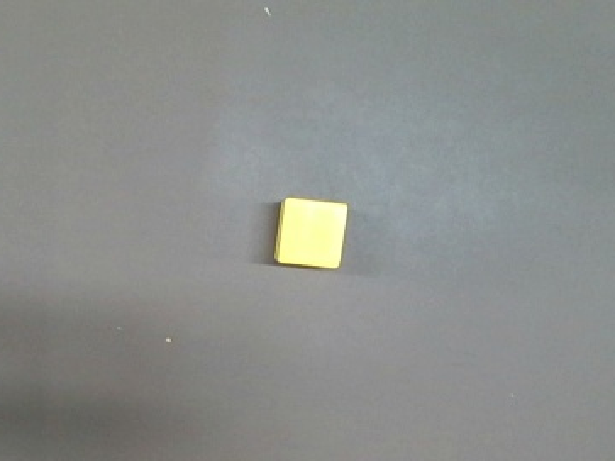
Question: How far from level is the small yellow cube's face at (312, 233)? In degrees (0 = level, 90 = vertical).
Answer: 3°.

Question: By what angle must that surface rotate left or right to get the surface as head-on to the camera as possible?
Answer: Turn it left by 3°.

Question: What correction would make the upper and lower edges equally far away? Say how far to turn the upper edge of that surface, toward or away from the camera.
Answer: Turn it away from the camera by 2°.

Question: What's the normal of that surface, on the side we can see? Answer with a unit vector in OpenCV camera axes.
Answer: x=0.05, y=0.03, z=-1.00

